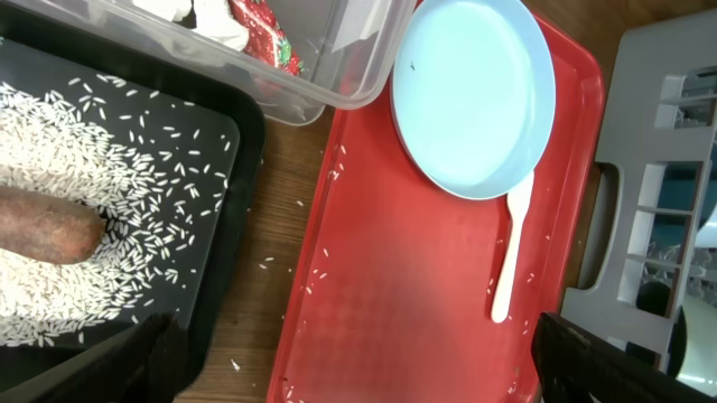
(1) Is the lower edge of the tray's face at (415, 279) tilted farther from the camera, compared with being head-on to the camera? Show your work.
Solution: Normal (right, down, forward): x=0.43, y=0.09, z=-0.90
Result: Yes
